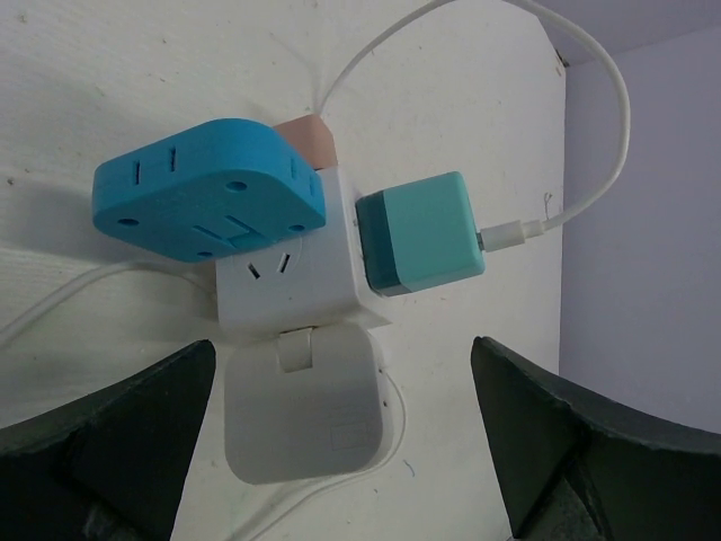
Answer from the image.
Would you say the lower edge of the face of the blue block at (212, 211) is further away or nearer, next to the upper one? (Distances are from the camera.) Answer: Further away.
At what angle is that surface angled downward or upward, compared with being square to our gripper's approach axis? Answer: 24 deg down.
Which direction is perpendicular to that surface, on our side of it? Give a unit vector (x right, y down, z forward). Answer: (0.13, 0.94, -0.31)
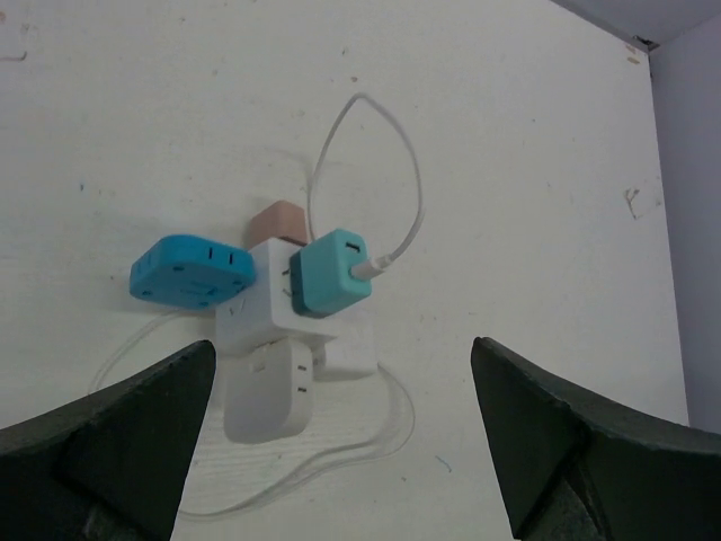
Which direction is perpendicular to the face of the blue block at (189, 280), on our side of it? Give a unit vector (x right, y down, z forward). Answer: (0.10, 0.90, -0.42)
